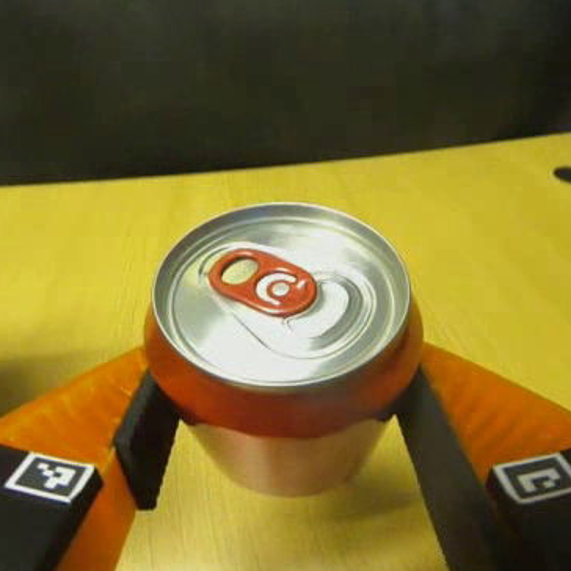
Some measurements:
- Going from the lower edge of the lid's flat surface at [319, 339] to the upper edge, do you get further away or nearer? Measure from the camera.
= Further away
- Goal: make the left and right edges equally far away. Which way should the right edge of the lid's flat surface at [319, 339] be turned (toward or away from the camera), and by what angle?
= Turn it 3° toward the camera
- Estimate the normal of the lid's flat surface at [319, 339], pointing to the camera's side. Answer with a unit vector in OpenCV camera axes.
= [0.00, -0.41, -0.91]
